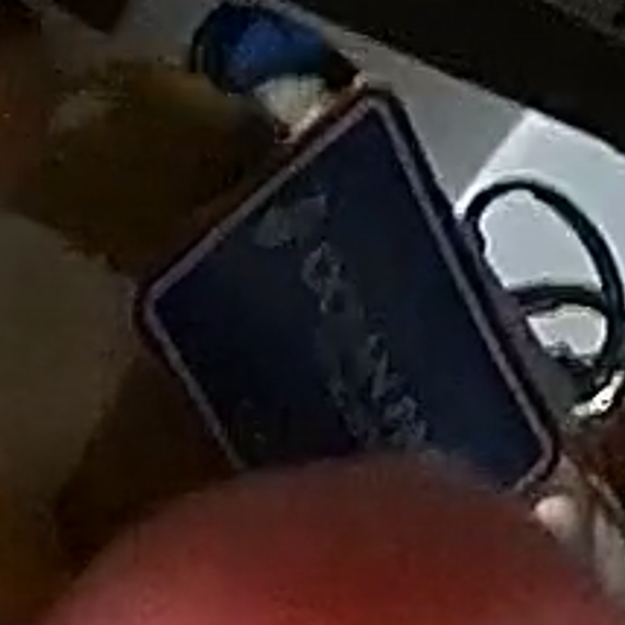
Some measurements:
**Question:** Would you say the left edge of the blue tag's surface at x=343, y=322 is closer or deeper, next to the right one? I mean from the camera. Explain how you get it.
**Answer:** Normal (right, down, forward): (0.54, 0.21, -0.82)
Result: Closer.

